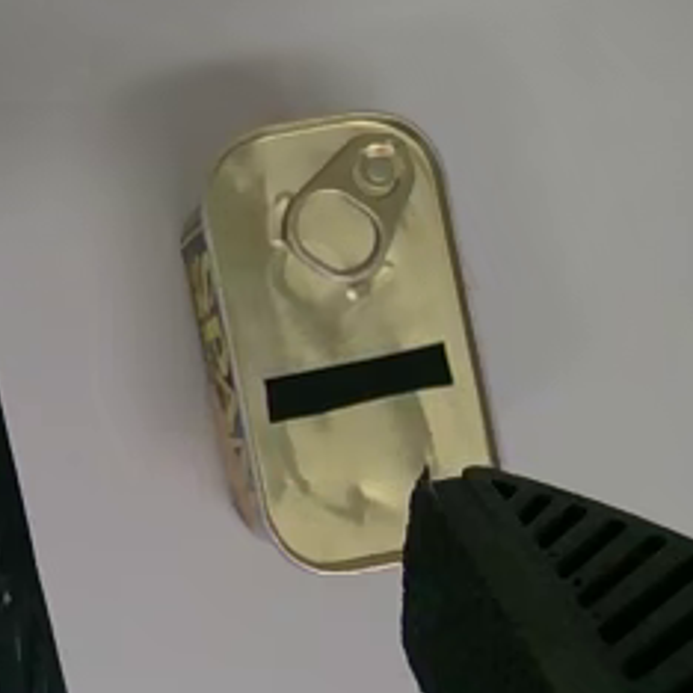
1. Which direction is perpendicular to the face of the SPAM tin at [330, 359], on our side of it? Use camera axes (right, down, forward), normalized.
[0.28, -0.10, -0.95]
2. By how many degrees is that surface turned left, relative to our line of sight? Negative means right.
-16
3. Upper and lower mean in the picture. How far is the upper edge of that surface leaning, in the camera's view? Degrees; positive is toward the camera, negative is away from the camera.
-5
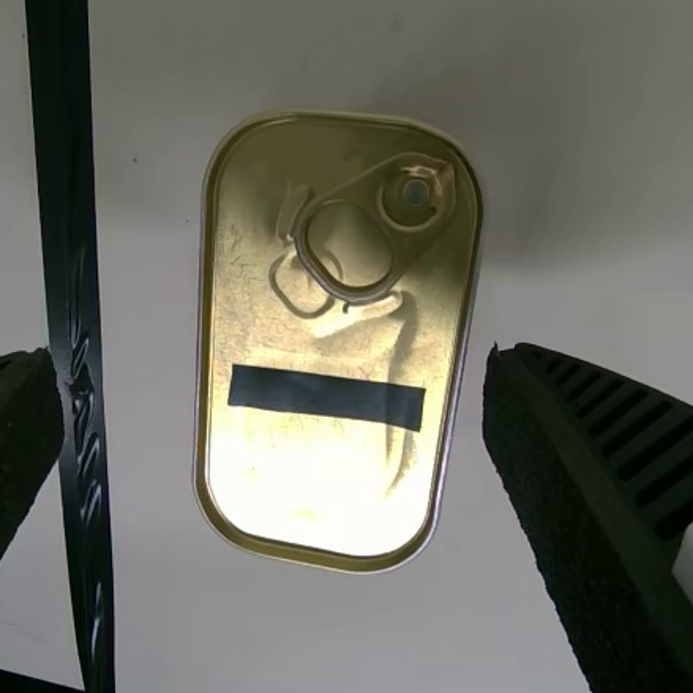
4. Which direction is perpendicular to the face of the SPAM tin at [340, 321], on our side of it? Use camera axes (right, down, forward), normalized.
[-0.12, 0.32, -0.94]
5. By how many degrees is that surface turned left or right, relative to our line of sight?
Left by 8 deg
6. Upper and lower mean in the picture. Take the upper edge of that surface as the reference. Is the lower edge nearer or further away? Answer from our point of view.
Further away
